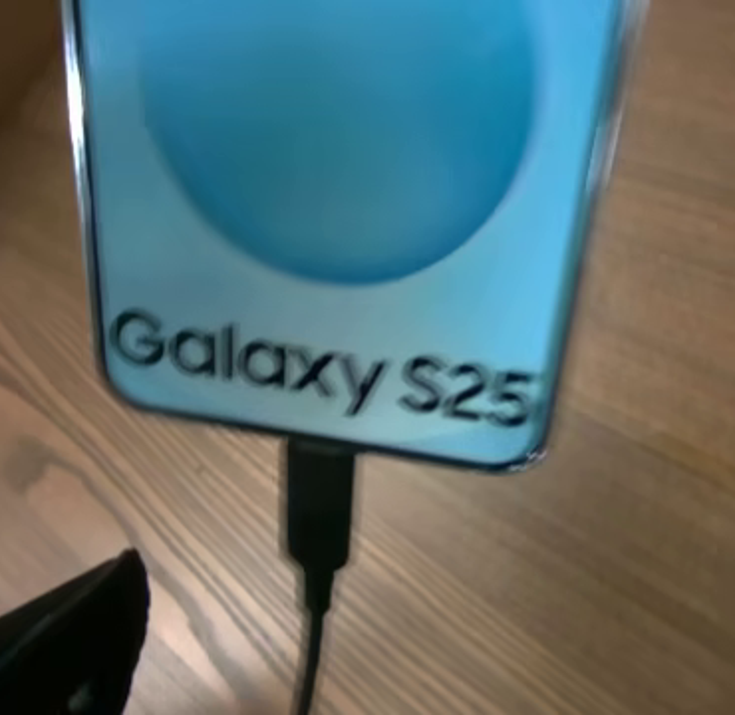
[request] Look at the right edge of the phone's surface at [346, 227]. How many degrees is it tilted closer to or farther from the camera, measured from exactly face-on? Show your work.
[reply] Normal (right, down, forward): [-0.23, 0.30, -0.93]
Result: 15° closer to the camera
